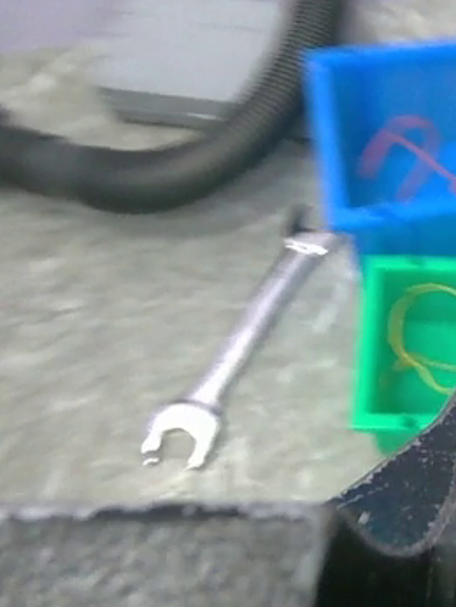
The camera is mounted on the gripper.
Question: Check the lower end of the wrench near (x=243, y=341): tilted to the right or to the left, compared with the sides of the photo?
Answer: To the left.

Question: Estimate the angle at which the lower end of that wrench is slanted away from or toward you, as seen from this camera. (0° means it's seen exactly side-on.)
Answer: Toward me by 17°.

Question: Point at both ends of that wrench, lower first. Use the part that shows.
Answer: (x=159, y=471) and (x=321, y=223)

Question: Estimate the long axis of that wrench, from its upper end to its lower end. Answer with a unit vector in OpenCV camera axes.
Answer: x=-0.51, y=0.80, z=-0.32

